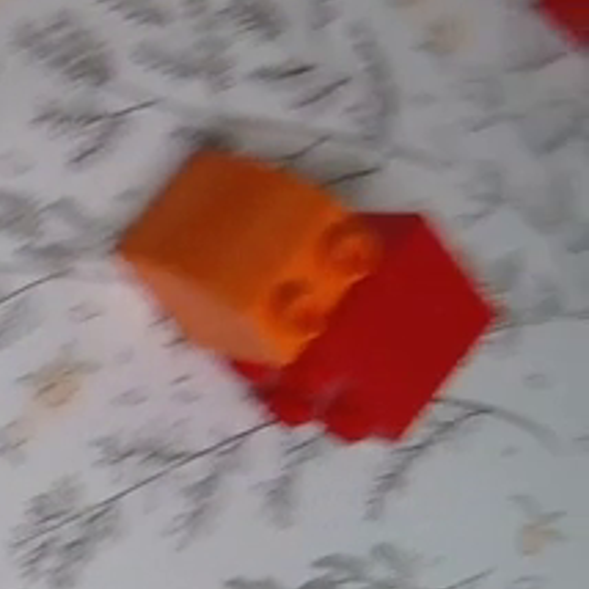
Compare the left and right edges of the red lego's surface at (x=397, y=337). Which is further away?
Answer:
right
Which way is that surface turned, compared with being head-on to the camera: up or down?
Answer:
down
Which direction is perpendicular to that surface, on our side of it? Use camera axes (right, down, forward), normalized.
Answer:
(0.68, 0.09, -0.73)
